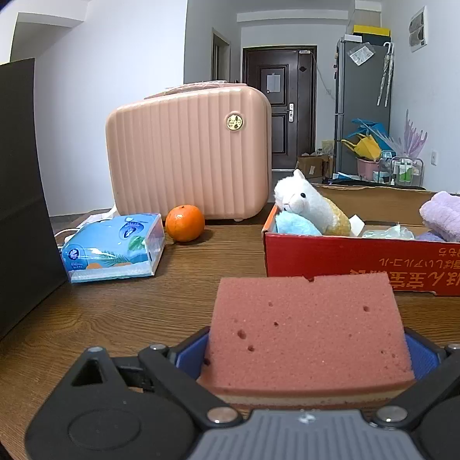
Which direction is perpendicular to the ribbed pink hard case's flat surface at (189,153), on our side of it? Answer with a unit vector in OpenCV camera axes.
[-0.21, 0.38, -0.90]
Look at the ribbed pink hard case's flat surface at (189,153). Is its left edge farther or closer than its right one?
Farther.
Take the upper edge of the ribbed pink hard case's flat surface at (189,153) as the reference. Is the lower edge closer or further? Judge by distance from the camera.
Further.
